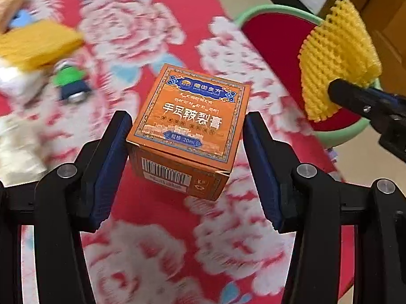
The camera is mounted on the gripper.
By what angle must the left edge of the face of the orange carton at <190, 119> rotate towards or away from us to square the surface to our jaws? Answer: turn it 5 degrees away from us
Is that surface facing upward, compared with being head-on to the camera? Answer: yes
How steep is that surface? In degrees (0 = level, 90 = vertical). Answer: 8 degrees
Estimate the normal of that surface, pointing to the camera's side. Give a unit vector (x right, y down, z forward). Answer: [0.13, -0.38, -0.91]
